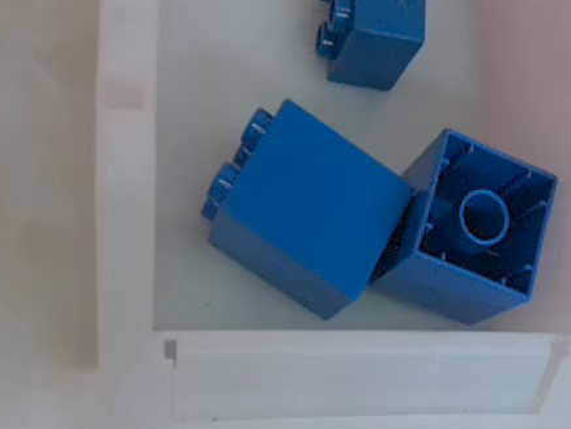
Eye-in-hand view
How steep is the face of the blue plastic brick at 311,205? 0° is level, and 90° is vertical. 1°
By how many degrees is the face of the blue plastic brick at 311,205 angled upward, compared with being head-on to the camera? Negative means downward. 15
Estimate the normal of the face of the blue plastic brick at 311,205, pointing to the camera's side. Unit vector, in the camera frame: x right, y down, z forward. x=0.18, y=-0.25, z=-0.95
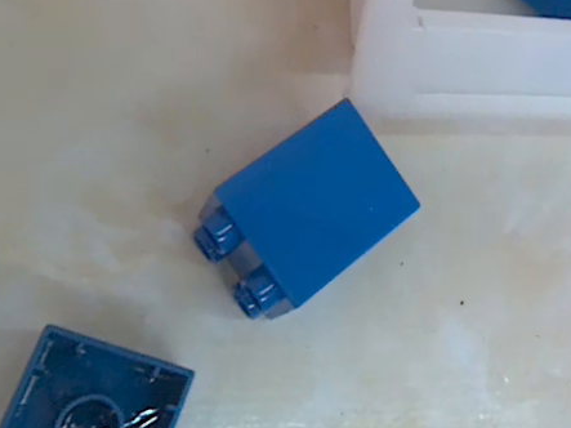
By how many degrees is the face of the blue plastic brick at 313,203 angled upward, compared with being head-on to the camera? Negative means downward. 10
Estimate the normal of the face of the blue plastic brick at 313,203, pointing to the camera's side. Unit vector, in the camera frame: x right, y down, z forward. x=0.19, y=-0.17, z=-0.97
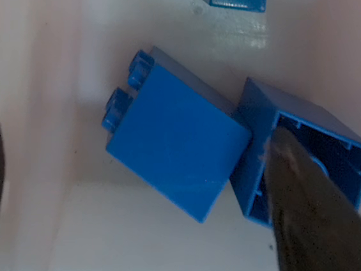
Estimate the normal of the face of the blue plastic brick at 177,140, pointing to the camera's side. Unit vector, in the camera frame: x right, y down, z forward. x=0.07, y=0.33, z=-0.94
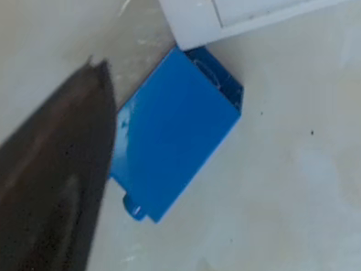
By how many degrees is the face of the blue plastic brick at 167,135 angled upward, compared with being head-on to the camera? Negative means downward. -17
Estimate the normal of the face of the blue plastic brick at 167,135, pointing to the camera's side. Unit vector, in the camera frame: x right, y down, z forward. x=-0.10, y=0.29, z=-0.95
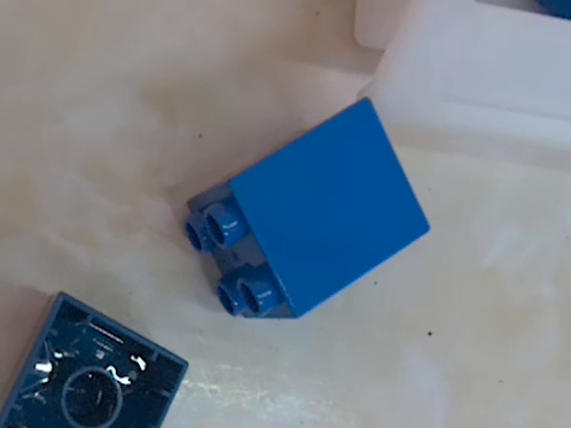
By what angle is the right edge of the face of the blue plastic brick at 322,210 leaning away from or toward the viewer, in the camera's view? away from the viewer by 26°
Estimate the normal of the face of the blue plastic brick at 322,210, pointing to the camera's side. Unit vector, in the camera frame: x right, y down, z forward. x=0.39, y=-0.11, z=-0.91
